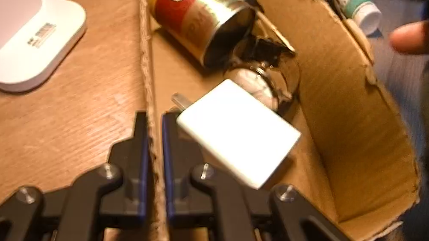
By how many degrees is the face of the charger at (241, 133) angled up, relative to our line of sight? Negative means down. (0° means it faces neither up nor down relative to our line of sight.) 31
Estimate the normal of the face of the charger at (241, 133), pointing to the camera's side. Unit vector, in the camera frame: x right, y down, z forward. (0.21, -0.54, -0.82)
